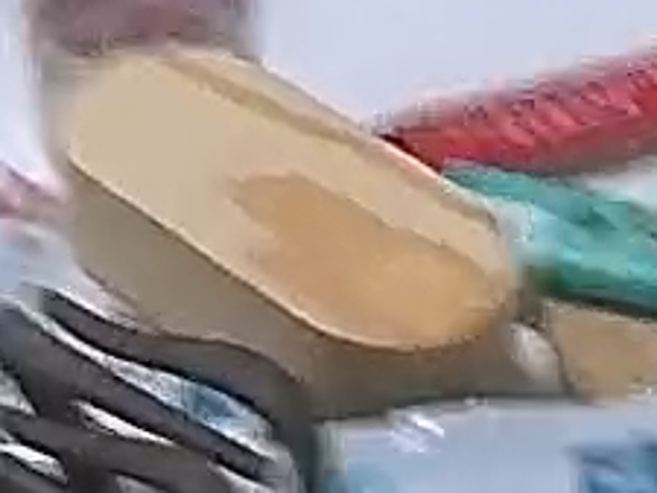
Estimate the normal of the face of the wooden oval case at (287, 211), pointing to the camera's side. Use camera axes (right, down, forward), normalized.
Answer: (-0.03, -0.73, -0.69)
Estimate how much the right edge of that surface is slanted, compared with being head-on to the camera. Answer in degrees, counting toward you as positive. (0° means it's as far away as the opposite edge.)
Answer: 3
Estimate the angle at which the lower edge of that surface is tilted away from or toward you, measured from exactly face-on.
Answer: 48° toward
